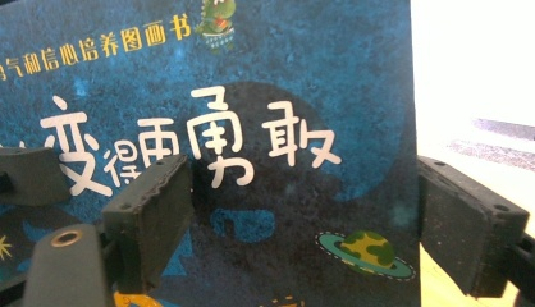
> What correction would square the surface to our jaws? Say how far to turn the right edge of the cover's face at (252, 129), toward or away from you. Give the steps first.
Normal (right, down, forward): (-0.16, 0.20, -0.97)
Line between the fingertips: (1.00, 0.01, -0.01)
Result: turn it away from me by 9°
